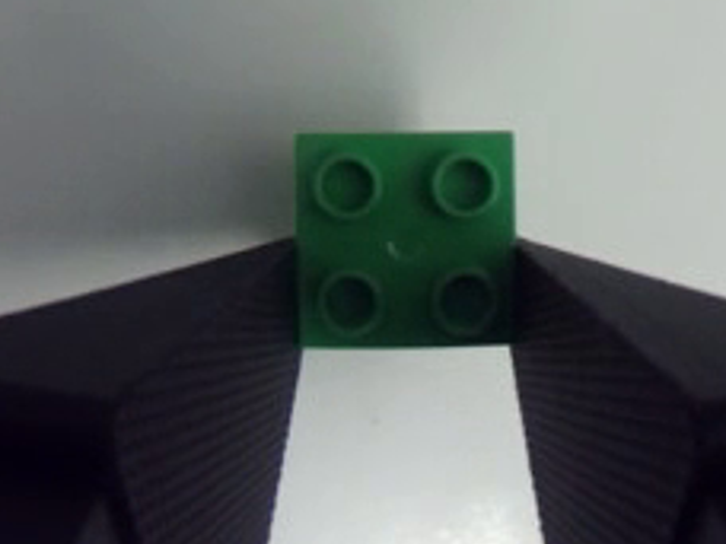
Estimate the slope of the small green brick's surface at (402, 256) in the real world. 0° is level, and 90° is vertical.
17°
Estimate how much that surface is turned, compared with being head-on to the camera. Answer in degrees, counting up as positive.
-10
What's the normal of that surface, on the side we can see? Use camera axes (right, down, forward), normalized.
[-0.05, 0.19, -0.98]
